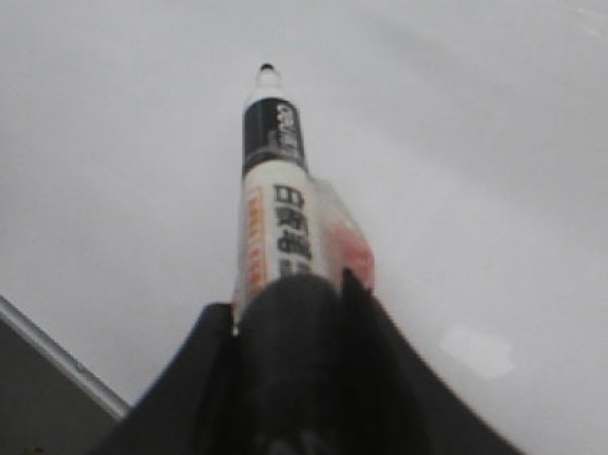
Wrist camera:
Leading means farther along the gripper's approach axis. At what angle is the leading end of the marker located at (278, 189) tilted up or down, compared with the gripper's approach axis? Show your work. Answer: Ends: upper (270, 63); lower (285, 317)
Axis, lower to upper (right, down, forward): (-0.06, -0.66, 0.75)
Fingers: (-0.02, -0.44, 0.90)
Result: 15° up
